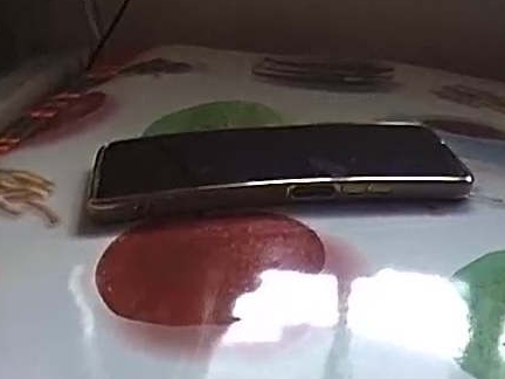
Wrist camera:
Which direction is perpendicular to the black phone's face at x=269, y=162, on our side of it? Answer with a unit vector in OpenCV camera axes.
(0.00, -0.89, -0.45)
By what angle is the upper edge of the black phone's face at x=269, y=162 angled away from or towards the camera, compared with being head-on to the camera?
65 degrees away
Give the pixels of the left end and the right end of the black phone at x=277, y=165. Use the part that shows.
x=84, y=188 and x=472, y=163
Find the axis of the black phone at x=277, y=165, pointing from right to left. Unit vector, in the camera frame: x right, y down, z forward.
(-0.99, 0.06, -0.11)
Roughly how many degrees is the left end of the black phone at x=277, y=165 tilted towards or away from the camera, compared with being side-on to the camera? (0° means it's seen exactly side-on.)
9 degrees towards
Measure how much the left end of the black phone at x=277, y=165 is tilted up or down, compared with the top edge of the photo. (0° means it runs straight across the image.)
4 degrees down
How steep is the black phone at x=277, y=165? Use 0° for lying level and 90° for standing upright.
0 degrees
